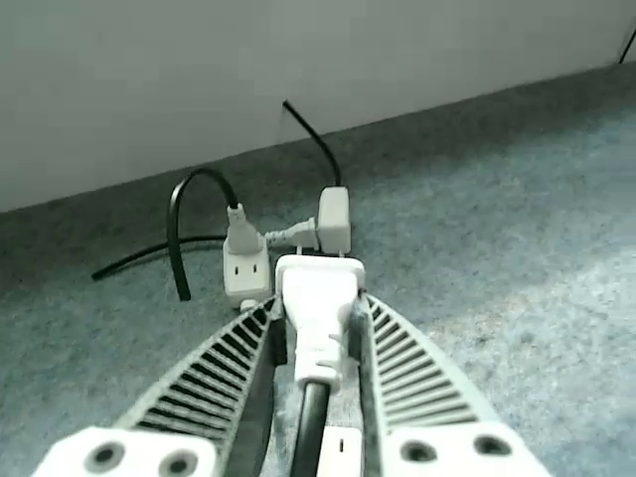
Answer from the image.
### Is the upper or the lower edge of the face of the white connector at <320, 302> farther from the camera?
The upper edge.

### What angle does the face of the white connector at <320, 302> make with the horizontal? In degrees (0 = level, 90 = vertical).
4 deg.

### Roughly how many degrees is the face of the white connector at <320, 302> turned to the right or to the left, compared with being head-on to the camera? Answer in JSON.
{"direction": "left", "degrees": 2}

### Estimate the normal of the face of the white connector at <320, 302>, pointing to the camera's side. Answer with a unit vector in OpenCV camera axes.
x=-0.03, y=-0.70, z=-0.72

